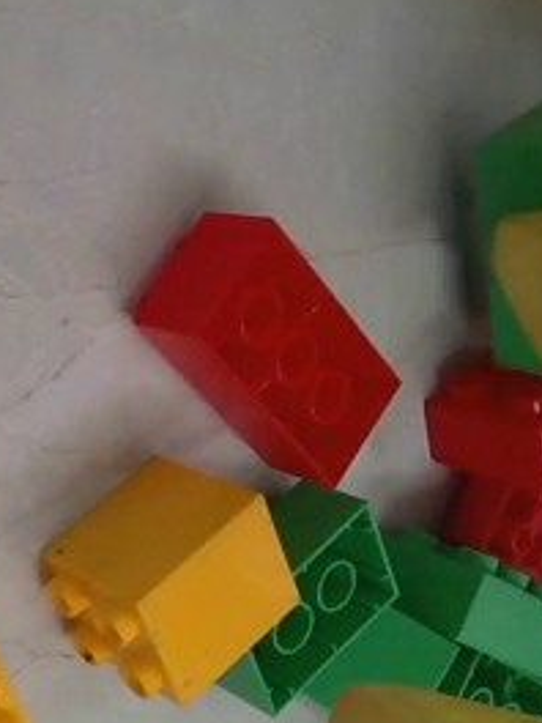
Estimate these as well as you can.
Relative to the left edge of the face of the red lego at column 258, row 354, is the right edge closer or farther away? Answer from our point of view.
Farther away.
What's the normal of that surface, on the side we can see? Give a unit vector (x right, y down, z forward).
(0.73, 0.21, -0.65)
